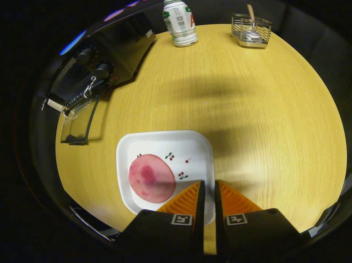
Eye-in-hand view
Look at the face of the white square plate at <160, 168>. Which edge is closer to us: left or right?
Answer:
right
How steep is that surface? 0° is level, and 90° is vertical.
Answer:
4°
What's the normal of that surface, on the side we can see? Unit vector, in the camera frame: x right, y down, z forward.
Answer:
[-0.32, -0.25, -0.91]
